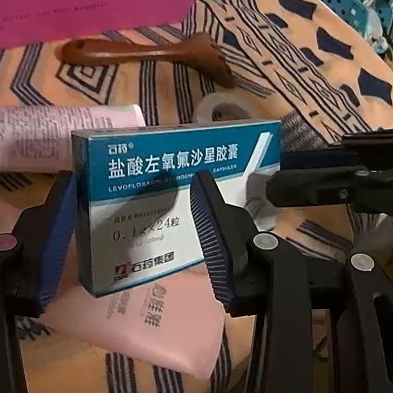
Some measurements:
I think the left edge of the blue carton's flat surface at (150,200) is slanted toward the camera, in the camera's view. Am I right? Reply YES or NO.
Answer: YES
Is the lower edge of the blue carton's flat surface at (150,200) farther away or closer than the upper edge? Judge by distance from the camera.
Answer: Farther away.
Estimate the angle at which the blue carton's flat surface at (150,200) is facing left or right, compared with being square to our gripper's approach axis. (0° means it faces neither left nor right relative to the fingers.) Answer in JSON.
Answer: {"direction": "right", "degrees": 30}
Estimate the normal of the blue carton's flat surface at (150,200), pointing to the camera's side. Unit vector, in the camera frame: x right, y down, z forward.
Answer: (0.65, 0.22, -0.73)
